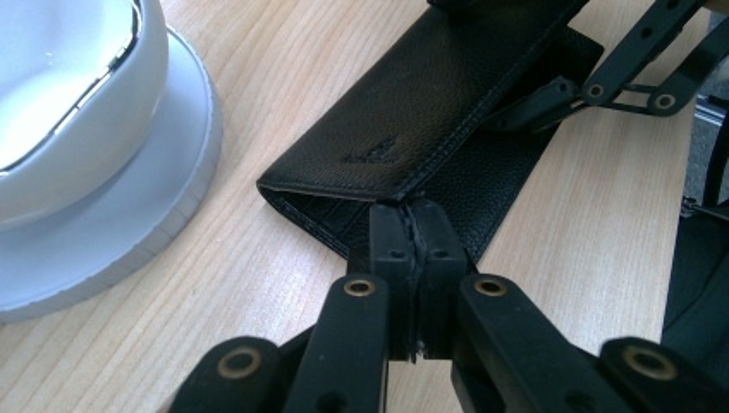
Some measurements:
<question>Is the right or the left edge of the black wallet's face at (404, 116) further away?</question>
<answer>Left</answer>
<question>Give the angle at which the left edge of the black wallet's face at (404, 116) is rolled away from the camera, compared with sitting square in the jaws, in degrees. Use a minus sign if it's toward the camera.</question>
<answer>22</answer>
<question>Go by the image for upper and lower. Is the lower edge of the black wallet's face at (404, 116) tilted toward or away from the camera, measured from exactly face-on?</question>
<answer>Toward</answer>
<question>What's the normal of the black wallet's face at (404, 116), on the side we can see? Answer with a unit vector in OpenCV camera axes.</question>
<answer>(-0.37, -0.63, -0.68)</answer>
